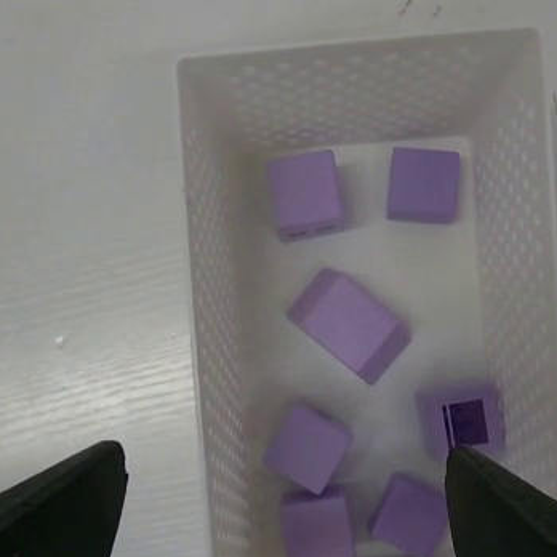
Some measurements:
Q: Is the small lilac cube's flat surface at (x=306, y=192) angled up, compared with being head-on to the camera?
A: yes
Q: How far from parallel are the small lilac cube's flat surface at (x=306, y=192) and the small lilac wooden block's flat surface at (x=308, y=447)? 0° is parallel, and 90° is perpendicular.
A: 5°
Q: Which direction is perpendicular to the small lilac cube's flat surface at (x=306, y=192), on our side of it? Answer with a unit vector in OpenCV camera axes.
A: (-0.11, -0.09, -0.99)
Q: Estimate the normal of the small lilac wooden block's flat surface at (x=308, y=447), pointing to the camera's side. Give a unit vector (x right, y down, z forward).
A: (-0.13, -0.17, -0.98)
